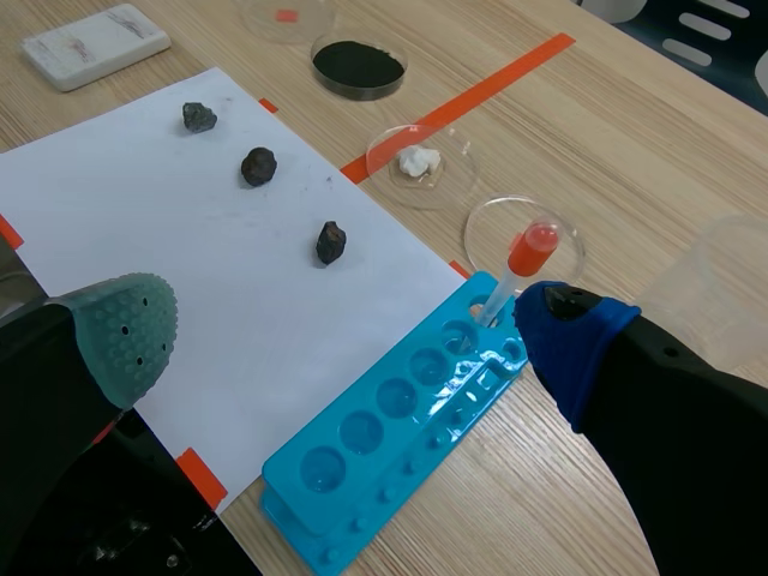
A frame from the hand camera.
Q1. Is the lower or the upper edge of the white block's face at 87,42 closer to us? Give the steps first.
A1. Normal (right, down, forward): (0.12, -0.48, -0.87)
Result: lower

